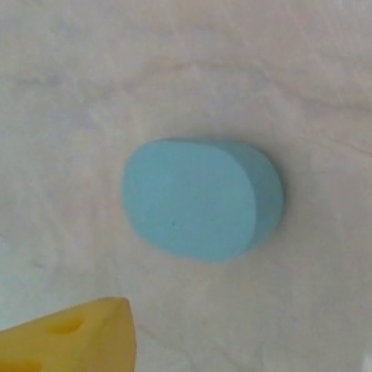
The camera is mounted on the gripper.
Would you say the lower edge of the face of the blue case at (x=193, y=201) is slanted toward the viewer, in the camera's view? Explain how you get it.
Normal (right, down, forward): (-0.62, 0.15, -0.77)
Result: no
